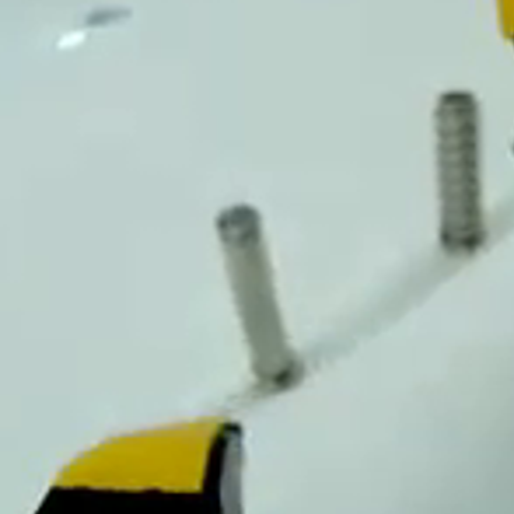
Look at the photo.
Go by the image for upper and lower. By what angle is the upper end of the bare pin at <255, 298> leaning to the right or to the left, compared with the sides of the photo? left by 14 degrees
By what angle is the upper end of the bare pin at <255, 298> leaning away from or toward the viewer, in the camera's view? toward by 41 degrees
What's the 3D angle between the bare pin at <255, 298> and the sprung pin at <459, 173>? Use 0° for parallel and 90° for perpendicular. 1 degree
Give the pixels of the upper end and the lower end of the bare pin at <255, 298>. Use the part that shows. <233, 204> and <280, 391>
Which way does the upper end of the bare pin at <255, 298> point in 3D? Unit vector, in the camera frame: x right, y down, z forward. x=-0.17, y=-0.78, z=-0.60
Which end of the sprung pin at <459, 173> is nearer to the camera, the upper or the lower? upper
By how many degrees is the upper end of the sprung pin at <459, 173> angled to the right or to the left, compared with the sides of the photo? left by 2 degrees
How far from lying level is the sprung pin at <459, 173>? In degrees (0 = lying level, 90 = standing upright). 90 degrees
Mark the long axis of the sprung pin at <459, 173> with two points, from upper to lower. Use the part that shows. <456, 92> and <462, 253>
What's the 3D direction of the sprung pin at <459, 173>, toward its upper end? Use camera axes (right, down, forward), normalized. x=-0.17, y=-0.79, z=-0.59
